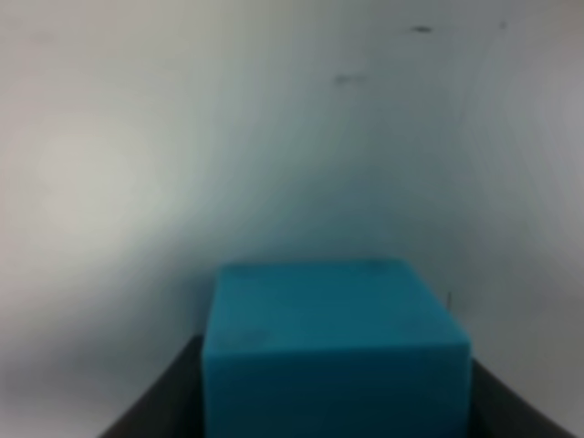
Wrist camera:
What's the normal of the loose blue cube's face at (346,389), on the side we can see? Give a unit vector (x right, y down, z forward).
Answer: (0.10, 0.17, -0.98)
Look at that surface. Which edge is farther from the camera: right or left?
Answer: right
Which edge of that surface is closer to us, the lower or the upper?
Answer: upper
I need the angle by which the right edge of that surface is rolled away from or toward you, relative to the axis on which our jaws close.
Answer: 4° away
